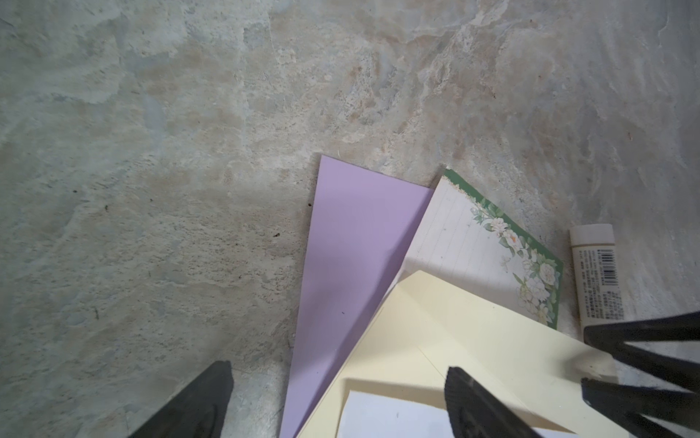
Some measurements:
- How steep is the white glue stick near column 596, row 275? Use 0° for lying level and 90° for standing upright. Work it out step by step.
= Ends: upper column 589, row 224; lower column 603, row 330
Axis, lower to upper (right, down, forward): [0.00, -0.98, 0.20]
Up: [0.29, -0.20, -0.94]
Result: 1 degree
